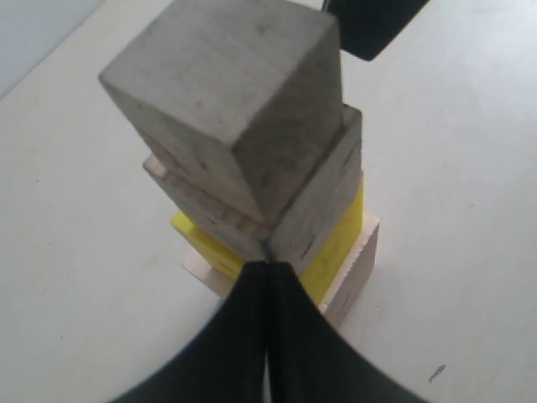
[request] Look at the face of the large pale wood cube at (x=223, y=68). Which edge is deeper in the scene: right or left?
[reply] Left
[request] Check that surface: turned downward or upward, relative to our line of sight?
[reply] Up
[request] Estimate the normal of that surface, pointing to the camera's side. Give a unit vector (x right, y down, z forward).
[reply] x=-0.15, y=-0.43, z=-0.89
